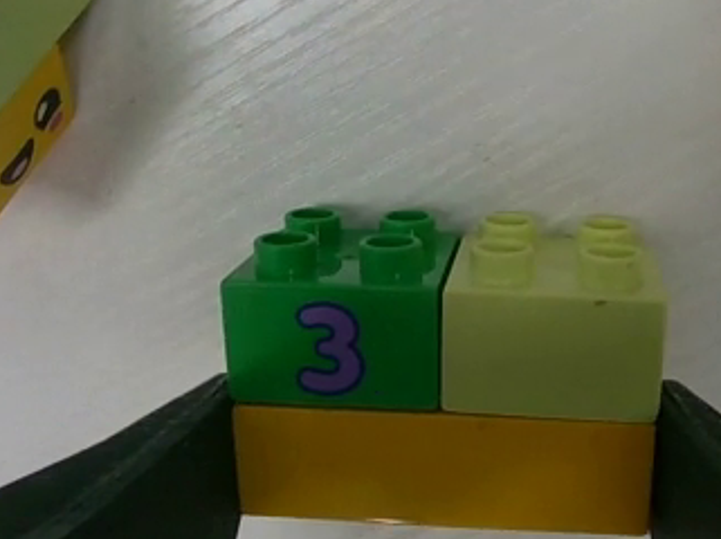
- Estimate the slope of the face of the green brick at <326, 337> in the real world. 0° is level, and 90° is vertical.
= 1 degree
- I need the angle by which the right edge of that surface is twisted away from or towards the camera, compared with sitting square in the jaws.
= towards by 5 degrees
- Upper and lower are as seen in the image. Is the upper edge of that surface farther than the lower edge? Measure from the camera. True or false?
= false
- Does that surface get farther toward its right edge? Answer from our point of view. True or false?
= false
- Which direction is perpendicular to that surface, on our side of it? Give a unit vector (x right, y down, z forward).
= [-0.21, 0.30, -0.93]
